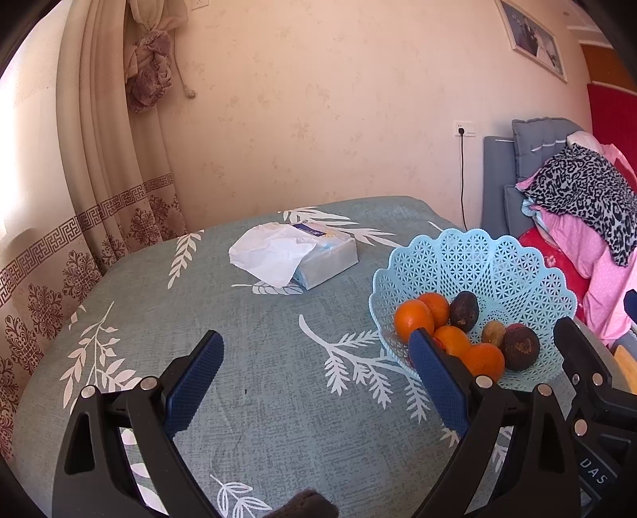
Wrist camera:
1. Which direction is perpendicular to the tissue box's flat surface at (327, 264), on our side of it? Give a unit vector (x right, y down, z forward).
x=0.57, y=0.30, z=-0.76
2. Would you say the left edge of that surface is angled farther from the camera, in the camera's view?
no
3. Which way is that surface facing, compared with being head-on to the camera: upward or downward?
downward
